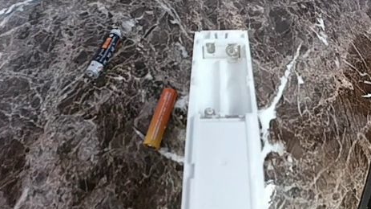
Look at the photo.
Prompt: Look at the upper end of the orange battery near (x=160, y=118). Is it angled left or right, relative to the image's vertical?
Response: Right

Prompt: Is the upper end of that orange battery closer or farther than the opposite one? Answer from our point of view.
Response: Farther

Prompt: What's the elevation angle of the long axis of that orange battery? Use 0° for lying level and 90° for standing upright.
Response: 1°

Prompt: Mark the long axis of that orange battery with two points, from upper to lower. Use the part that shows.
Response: (x=171, y=88) and (x=150, y=148)

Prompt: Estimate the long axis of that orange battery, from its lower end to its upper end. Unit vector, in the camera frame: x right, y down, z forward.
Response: (0.28, -0.83, 0.48)

